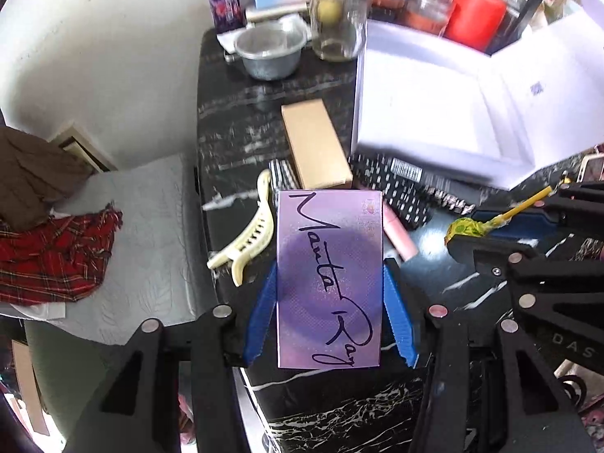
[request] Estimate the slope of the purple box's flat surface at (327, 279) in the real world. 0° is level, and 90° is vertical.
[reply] 11°
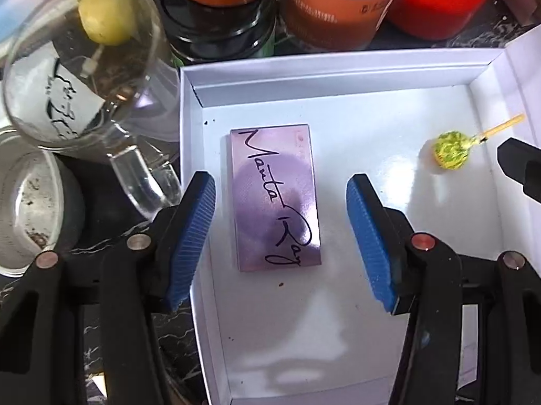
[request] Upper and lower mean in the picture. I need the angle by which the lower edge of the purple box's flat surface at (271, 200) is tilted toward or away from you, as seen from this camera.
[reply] 3° toward me
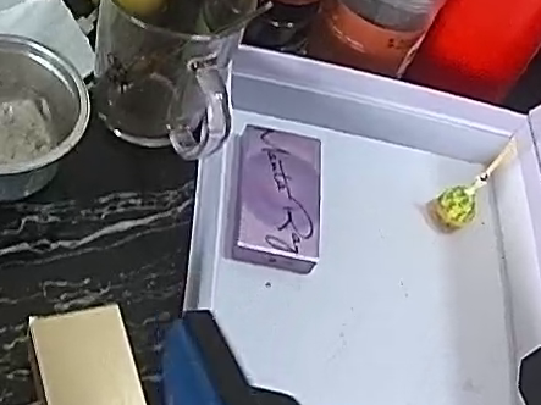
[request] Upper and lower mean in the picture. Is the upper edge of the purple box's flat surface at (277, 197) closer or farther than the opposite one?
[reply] farther
